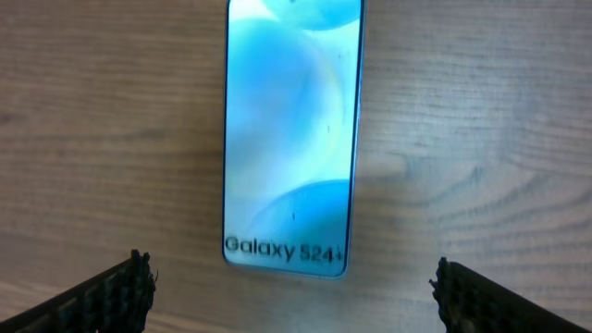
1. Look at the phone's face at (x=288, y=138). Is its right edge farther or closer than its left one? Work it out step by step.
Normal (right, down, forward): (-0.17, 0.11, -0.98)
Result: Closer
